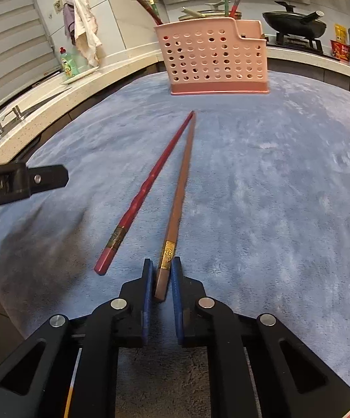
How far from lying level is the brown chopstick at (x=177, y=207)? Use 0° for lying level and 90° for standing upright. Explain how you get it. Ends: upper (x=194, y=113); lower (x=157, y=300)
Axis, lower to upper (right, down, forward): (0.16, -0.77, 0.62)
Up: (-0.18, -0.63, -0.76)
Result: 1°.
